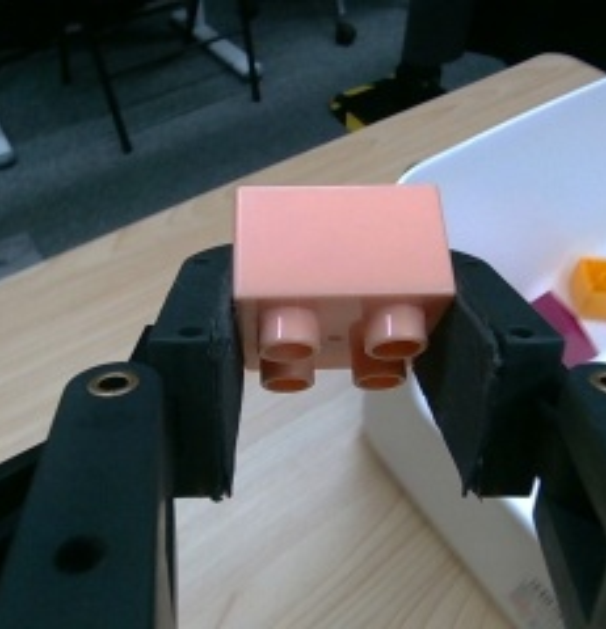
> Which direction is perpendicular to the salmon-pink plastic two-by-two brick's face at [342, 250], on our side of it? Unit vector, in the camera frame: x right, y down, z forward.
x=0.04, y=-0.40, z=-0.91
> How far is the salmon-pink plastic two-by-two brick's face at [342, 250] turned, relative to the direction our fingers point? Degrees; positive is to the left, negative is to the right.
-2
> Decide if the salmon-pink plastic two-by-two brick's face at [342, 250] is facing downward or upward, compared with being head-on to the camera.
up
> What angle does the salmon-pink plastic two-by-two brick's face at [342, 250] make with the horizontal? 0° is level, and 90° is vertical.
16 deg
